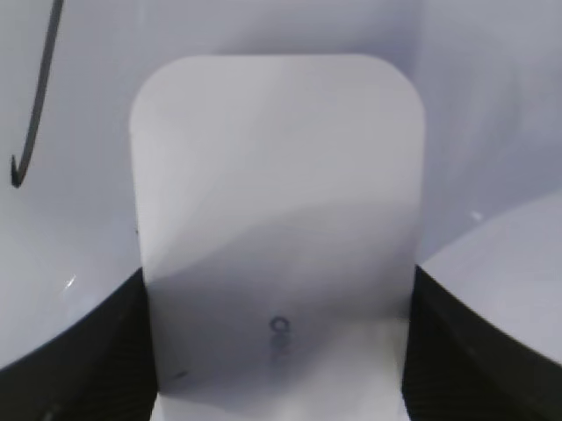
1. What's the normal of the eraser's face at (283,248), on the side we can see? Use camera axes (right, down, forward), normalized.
x=0.00, y=0.27, z=-0.96
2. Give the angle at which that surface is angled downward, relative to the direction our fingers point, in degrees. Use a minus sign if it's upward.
-11
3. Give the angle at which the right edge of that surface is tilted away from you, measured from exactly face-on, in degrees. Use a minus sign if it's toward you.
0
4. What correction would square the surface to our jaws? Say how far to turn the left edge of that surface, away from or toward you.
Turn it 1° toward me
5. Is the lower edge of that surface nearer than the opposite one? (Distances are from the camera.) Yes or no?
No
